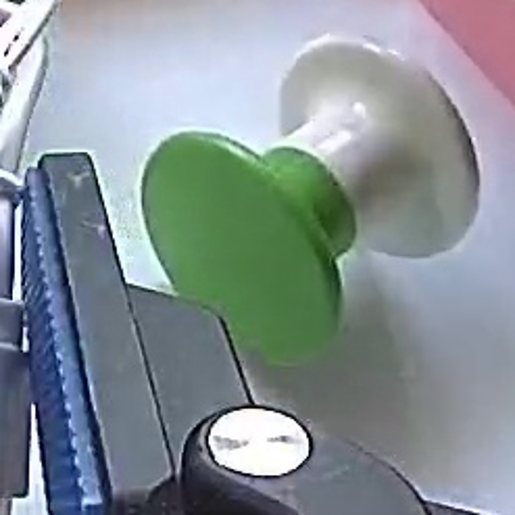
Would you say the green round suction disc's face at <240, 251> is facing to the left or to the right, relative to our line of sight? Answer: to the left
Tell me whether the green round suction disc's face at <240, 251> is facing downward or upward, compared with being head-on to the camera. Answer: downward
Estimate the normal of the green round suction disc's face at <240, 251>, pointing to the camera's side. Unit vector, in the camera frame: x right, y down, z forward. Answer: [-0.58, 0.54, -0.61]
